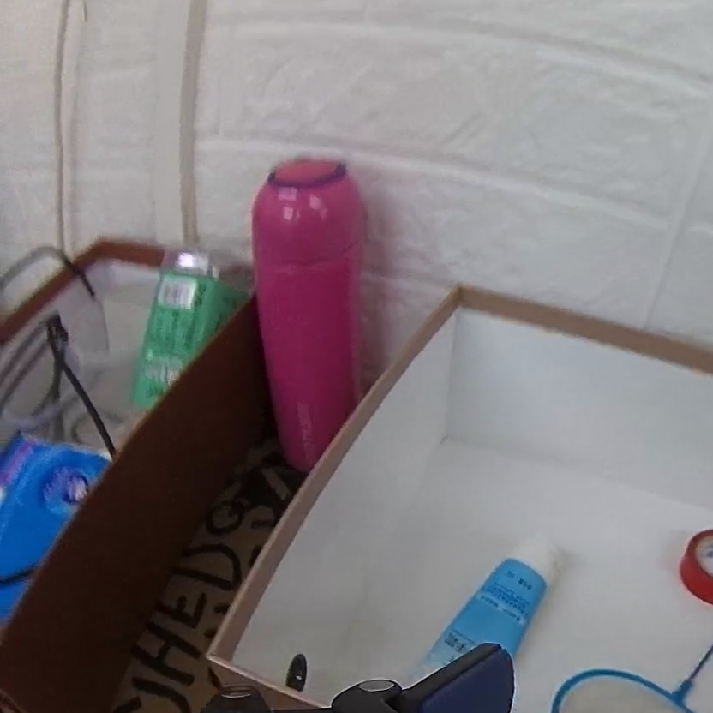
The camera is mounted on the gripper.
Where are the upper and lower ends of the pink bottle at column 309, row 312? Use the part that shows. column 314, row 157 and column 320, row 468
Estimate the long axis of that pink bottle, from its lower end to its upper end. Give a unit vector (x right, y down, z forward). [-0.03, -0.85, -0.53]
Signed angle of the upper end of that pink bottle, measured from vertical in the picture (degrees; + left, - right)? 1
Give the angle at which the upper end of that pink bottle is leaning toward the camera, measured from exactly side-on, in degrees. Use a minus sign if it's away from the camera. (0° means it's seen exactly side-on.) 30
